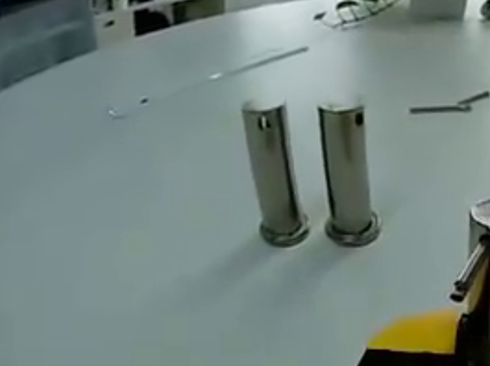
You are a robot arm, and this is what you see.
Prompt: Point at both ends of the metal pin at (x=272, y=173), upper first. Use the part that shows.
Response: (x=260, y=100) and (x=289, y=245)

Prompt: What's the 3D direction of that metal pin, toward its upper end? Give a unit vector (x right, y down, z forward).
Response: x=-0.21, y=-0.85, z=-0.49

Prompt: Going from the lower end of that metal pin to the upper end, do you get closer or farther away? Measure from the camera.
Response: closer

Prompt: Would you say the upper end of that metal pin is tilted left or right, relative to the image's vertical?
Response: left

